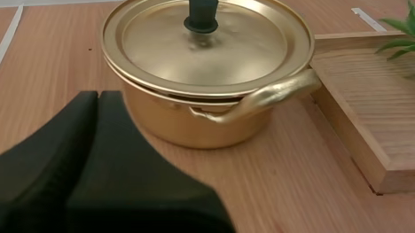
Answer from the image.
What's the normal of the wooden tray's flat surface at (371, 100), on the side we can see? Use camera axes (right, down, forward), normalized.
[0.07, -0.69, -0.72]
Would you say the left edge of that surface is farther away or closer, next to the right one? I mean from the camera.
closer
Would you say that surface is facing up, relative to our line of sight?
yes
